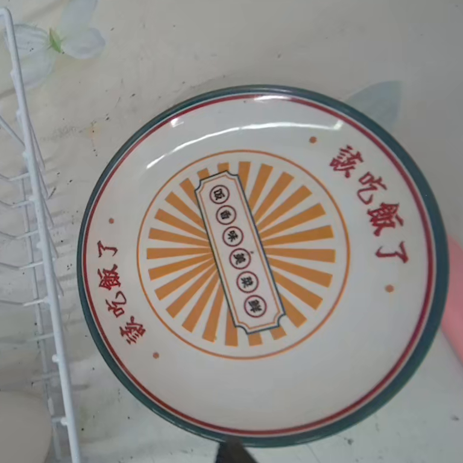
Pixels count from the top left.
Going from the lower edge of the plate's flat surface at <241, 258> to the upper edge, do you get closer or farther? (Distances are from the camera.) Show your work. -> Normal (right, down, forward): [-0.09, -0.25, -0.96]
Result: farther
